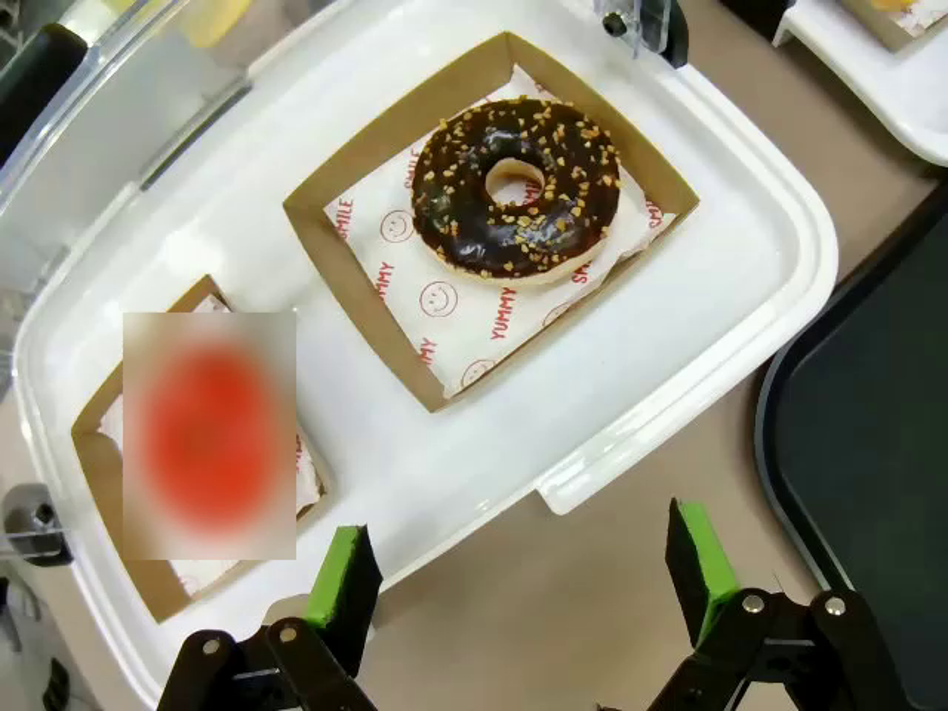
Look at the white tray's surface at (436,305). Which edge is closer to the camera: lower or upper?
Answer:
the lower edge
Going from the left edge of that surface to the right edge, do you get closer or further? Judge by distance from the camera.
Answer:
closer
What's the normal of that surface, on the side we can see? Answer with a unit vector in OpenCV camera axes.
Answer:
[-0.22, -0.15, -0.96]
